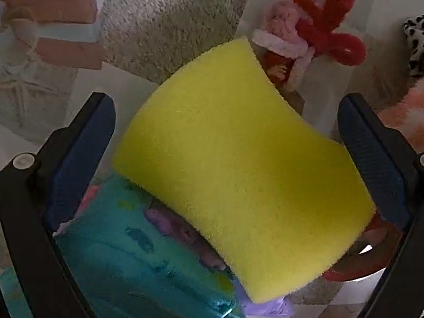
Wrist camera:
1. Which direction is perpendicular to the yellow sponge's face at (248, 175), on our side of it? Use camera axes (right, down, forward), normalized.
(-0.11, 0.03, -0.99)
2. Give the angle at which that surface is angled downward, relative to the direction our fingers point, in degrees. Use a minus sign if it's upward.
-41
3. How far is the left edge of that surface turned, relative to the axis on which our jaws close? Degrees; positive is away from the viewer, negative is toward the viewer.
5
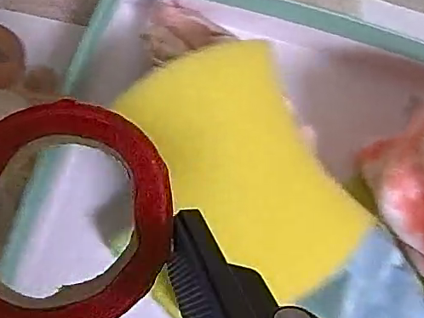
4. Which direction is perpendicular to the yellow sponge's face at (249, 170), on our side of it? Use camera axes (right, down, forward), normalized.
(0.10, -0.23, -0.97)
